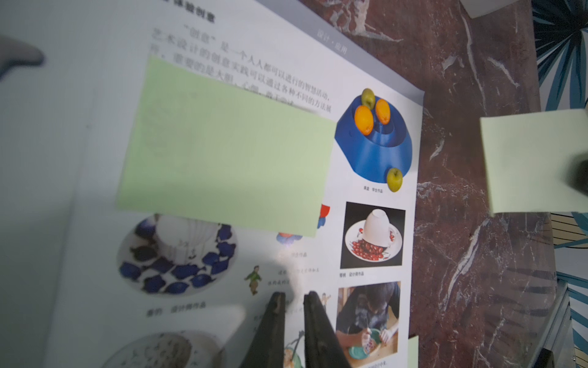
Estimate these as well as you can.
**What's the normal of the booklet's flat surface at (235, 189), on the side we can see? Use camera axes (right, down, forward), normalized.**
[0.53, -0.02, -0.85]

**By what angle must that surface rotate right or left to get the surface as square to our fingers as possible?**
Turn it 35° left

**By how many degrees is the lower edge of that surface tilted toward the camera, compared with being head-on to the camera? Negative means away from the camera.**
0

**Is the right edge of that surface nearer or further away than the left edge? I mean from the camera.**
Further away

